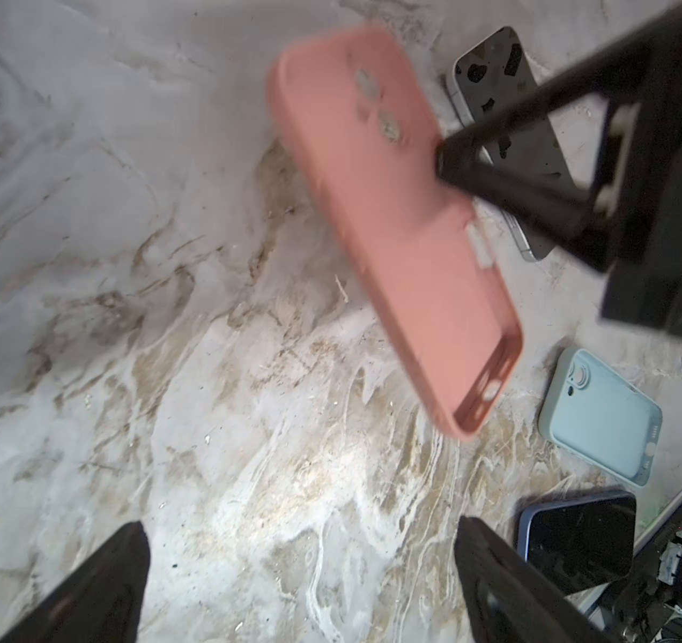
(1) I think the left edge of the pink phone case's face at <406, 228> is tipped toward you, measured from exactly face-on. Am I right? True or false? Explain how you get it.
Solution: Normal (right, down, forward): (0.63, -0.14, -0.76)
Result: true
